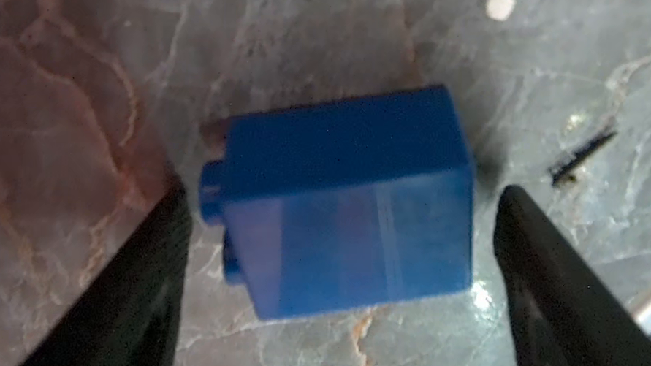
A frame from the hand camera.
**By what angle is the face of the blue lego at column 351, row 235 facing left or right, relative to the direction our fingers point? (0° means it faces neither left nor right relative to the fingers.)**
2° right

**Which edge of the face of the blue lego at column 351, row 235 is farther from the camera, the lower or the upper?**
the lower edge

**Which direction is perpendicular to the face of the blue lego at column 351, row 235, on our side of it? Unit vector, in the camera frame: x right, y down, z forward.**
(0.03, 0.77, -0.64)

